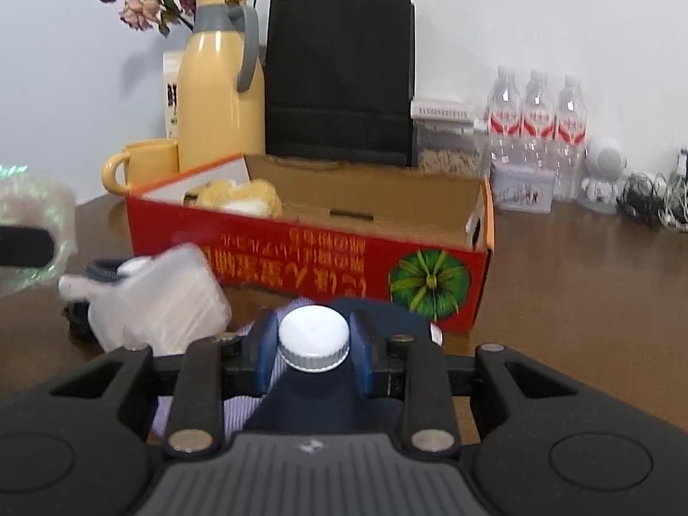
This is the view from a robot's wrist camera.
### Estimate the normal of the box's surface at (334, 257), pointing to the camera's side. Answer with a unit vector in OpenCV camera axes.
[-0.31, 0.42, -0.85]

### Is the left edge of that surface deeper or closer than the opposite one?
Deeper

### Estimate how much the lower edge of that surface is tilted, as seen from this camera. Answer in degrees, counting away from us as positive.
26

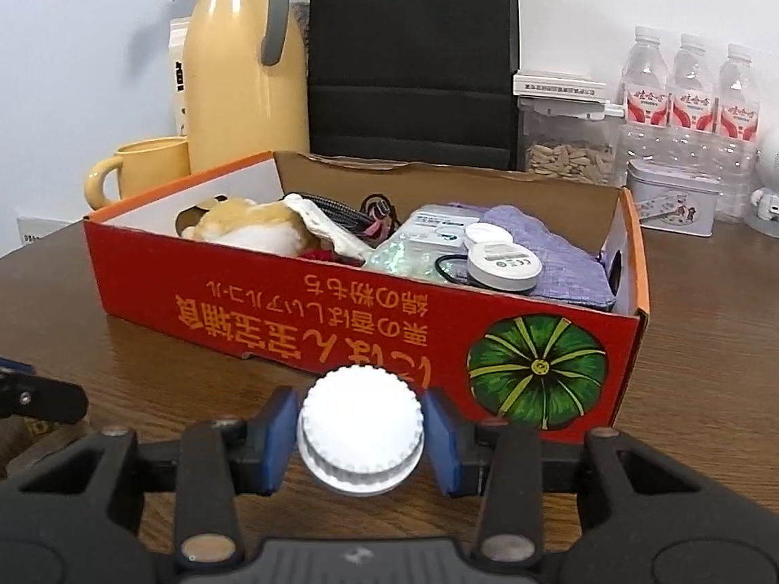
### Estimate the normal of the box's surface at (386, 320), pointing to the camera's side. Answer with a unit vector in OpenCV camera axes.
[-0.39, 0.44, -0.81]

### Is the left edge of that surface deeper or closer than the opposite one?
Deeper

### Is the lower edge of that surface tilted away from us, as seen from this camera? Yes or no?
Yes

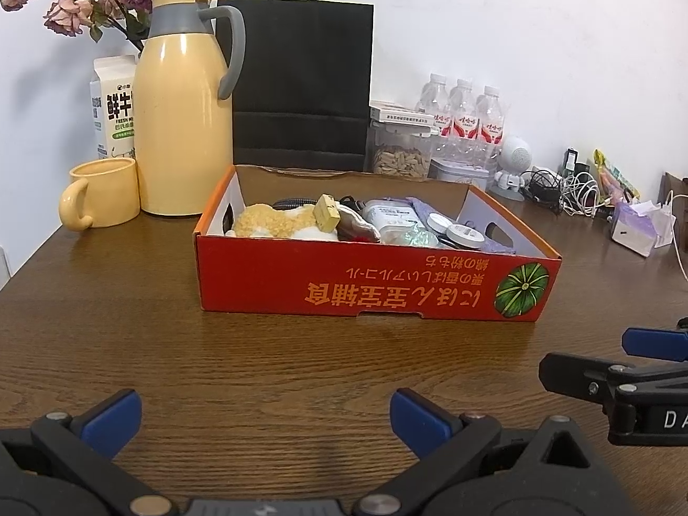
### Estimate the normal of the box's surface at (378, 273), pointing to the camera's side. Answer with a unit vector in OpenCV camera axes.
[0.12, 0.50, -0.86]

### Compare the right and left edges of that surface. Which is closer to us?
Left

